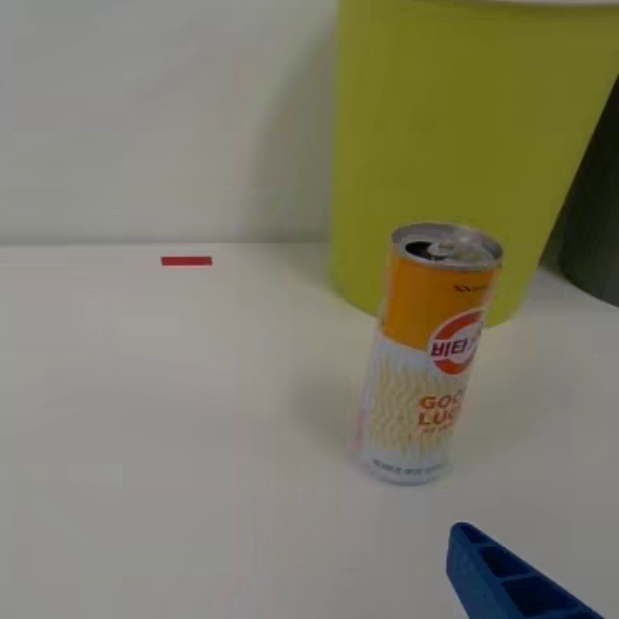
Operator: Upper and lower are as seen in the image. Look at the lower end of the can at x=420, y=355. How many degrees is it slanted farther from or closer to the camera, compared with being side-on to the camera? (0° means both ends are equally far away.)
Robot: farther by 31°
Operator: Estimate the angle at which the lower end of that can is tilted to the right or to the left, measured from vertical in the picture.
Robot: left by 13°
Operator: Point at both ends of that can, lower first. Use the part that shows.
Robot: x=391, y=481 and x=449, y=225
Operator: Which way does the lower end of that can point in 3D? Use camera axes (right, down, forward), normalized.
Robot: (-0.10, 0.88, 0.46)
